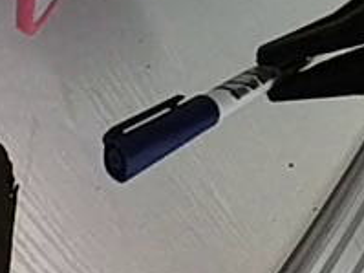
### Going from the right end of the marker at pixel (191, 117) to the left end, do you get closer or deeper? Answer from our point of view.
Closer

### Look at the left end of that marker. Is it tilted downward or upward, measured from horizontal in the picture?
Down

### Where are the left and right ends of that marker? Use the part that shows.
(102, 162) and (279, 68)

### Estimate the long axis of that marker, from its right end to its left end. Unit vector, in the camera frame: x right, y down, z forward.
[-0.65, 0.37, -0.66]

